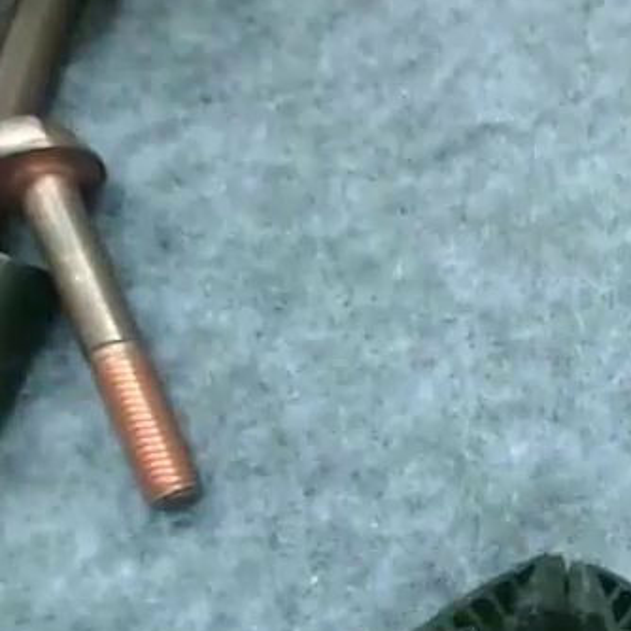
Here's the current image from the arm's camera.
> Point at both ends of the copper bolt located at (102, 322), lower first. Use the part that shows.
(179, 505) and (19, 117)
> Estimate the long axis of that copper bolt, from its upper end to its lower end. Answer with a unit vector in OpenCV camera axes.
[0.36, 0.85, -0.39]
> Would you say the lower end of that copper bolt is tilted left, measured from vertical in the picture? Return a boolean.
False
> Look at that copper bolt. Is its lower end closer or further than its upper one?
Closer
